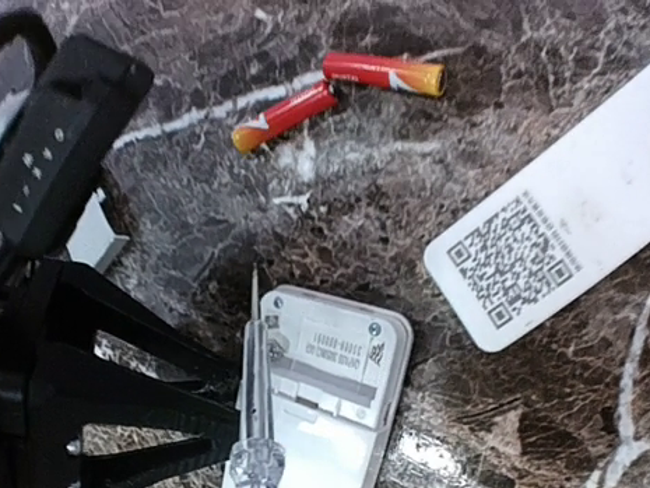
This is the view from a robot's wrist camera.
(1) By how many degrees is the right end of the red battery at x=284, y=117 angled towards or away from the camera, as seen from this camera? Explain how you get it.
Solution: Ends: right x=333, y=90; left x=235, y=145
Axis, left to right (right, down, forward): x=0.84, y=-0.34, z=-0.42
Result: 23° towards
